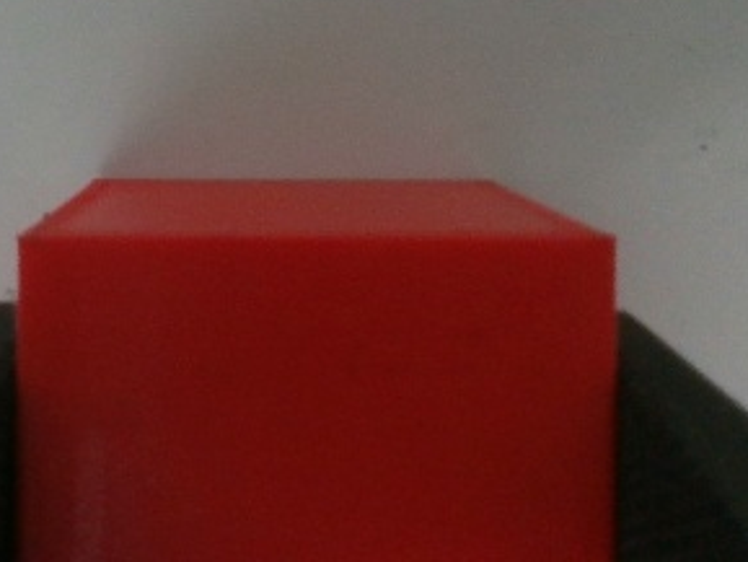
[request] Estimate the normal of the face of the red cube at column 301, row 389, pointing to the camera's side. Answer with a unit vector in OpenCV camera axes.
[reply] (0.14, 0.15, -0.98)
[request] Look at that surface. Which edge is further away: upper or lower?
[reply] lower
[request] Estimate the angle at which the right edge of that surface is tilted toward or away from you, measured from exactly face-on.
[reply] away by 5 deg
